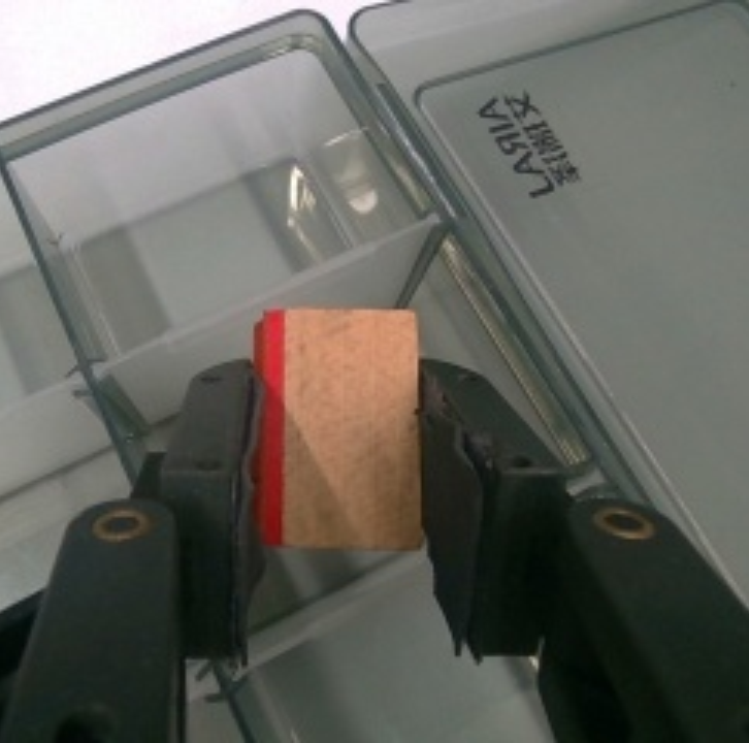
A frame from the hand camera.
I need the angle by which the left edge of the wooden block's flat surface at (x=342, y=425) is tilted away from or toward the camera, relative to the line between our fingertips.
1 deg toward the camera
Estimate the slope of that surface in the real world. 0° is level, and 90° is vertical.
11 deg
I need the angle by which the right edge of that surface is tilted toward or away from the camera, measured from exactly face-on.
6 deg away from the camera
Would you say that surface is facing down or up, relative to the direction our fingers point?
Up
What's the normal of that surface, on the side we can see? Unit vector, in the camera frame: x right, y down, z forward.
[0.16, -0.11, -0.98]
